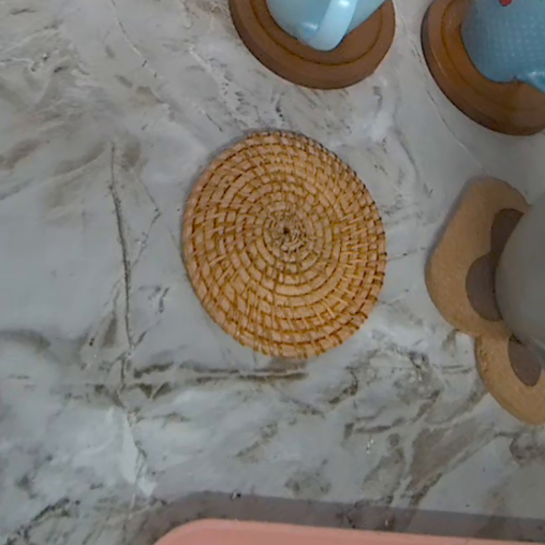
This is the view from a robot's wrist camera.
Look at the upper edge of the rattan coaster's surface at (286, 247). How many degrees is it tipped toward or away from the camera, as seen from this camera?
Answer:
Away from the camera by 20 degrees
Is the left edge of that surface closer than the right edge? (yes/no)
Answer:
Yes
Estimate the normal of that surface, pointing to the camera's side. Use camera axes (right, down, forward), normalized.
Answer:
(0.28, -0.31, -0.91)
